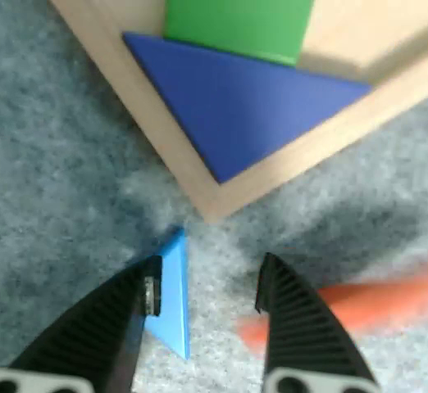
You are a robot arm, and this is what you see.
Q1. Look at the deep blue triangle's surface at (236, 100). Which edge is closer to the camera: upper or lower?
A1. upper

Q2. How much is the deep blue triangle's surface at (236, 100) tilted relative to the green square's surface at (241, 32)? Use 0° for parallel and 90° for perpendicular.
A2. 1°

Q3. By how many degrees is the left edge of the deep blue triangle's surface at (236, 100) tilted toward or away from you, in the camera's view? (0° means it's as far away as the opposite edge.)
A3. 7° toward

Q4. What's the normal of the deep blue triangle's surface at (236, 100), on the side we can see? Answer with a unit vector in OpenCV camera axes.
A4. [0.07, 0.40, -0.91]

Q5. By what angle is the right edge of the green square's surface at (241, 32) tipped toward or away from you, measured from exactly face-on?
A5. 7° away

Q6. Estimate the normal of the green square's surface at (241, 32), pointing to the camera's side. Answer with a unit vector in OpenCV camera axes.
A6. [0.06, 0.41, -0.91]

